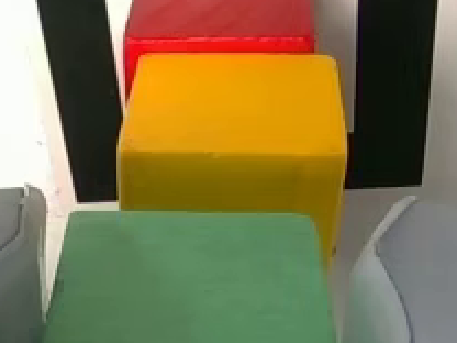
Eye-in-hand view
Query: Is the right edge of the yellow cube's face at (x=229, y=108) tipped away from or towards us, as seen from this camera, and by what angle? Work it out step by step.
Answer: Normal (right, down, forward): x=0.03, y=-0.82, z=-0.57
Result: 3 deg away
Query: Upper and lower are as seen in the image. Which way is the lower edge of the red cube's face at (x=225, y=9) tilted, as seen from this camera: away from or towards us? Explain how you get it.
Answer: Normal (right, down, forward): x=0.01, y=-0.83, z=-0.56
Result: towards
